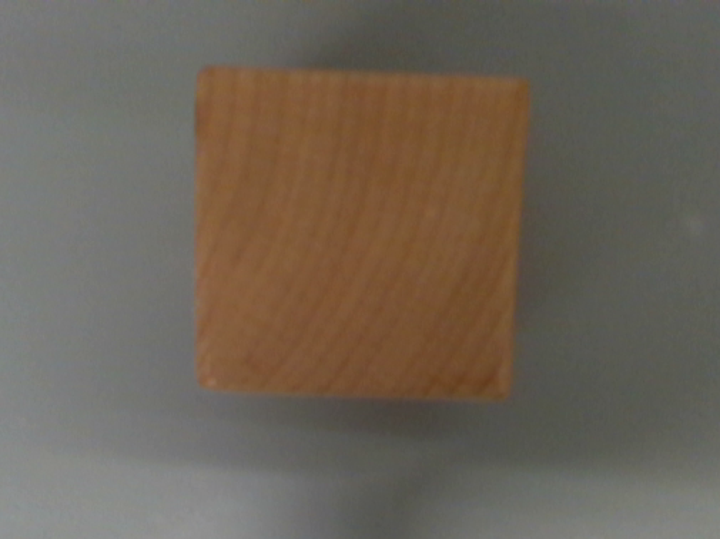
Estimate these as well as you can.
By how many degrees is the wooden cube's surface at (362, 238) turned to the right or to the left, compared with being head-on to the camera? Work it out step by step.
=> Normal (right, down, forward): (0.02, 0.02, -1.00)
Result: 1° right
